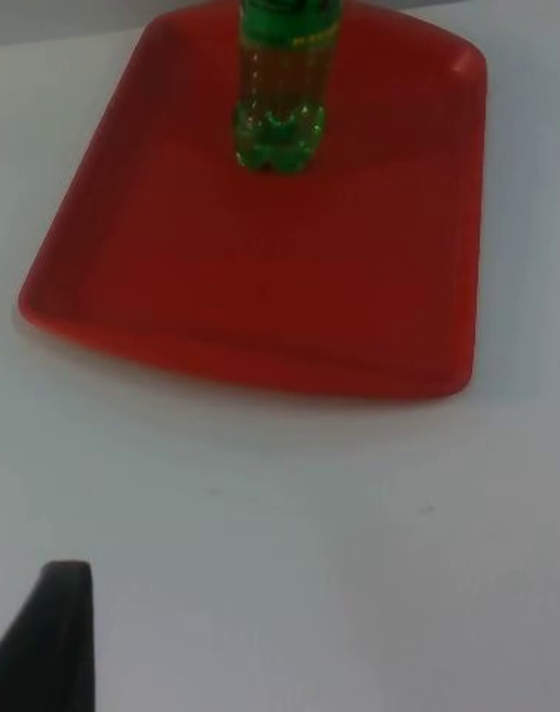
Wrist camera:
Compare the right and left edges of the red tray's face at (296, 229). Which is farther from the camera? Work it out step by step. Normal (right, down, forward): (0.11, -0.65, -0.75)
Result: right
